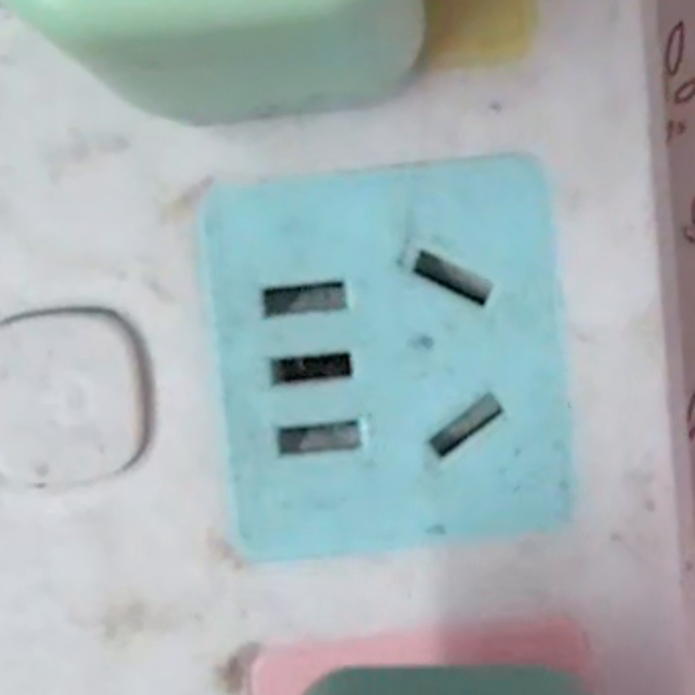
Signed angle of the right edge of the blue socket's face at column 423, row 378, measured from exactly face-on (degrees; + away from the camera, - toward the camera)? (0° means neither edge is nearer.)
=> 0
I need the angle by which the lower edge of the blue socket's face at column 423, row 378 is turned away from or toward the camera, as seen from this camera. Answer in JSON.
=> {"direction": "away", "degrees": 7}
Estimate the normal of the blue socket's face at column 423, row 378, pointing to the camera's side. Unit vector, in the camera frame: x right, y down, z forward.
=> x=-0.05, y=0.09, z=-0.99
